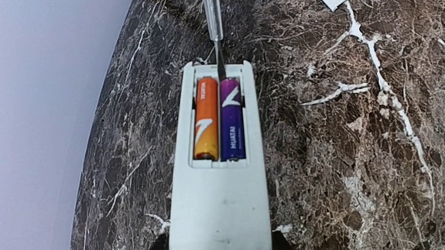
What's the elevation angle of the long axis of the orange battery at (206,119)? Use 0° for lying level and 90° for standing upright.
9 degrees
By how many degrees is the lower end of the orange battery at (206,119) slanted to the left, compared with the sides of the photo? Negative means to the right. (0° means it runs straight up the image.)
0
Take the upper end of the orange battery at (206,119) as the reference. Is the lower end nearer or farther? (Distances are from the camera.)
Nearer
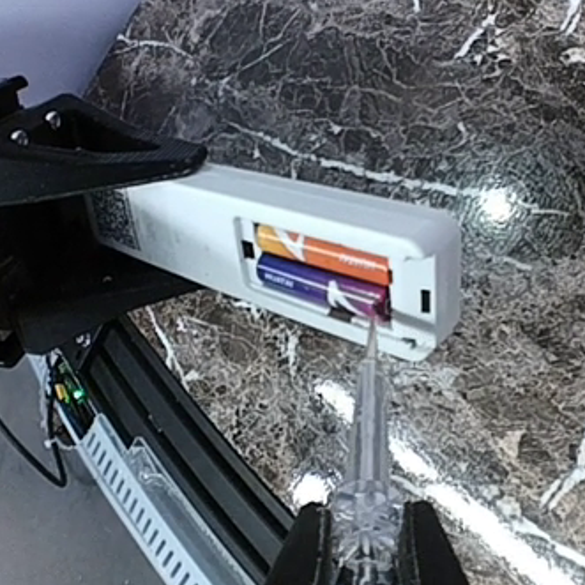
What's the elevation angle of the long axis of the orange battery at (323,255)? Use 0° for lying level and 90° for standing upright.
4 degrees
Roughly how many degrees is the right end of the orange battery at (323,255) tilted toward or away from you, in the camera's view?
33 degrees toward me
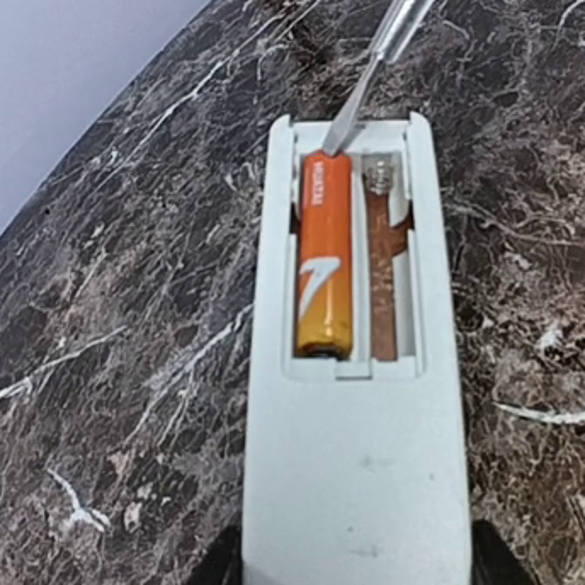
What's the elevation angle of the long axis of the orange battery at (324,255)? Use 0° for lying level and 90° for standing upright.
9 degrees
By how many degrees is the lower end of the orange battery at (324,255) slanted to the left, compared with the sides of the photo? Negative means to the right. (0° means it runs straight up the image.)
0
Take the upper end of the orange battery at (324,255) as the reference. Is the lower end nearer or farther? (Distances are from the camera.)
Nearer
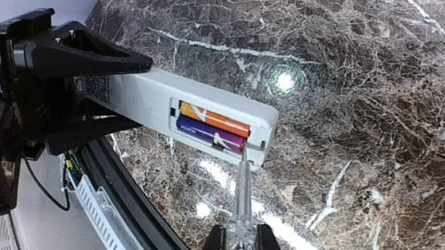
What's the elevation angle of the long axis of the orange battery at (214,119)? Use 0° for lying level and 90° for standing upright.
15 degrees
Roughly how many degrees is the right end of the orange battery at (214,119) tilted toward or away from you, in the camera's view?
20 degrees toward me
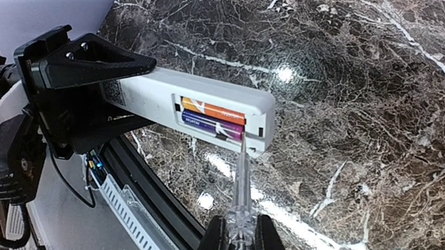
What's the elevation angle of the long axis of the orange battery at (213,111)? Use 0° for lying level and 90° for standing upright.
8 degrees
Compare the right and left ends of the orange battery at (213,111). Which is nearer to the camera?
The right end
